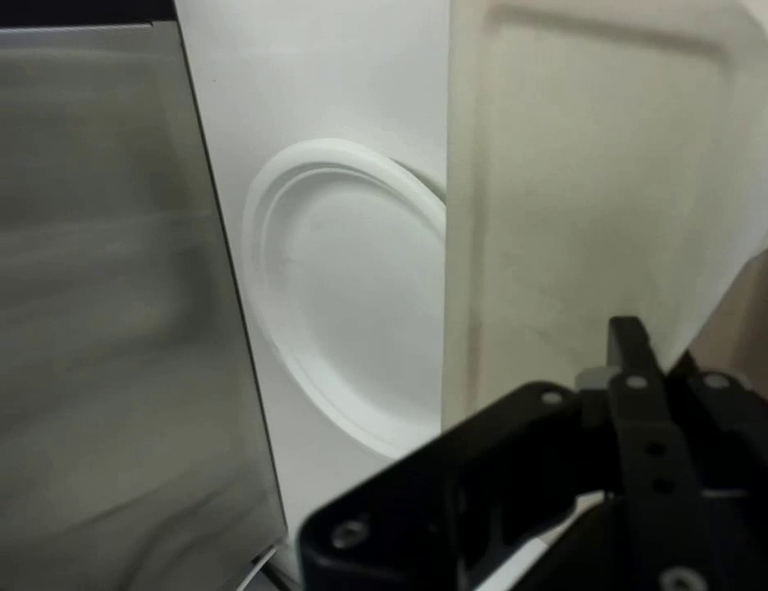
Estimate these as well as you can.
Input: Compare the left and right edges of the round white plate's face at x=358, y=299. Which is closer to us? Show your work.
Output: Normal (right, down, forward): (-0.68, 0.37, -0.63)
Result: Right
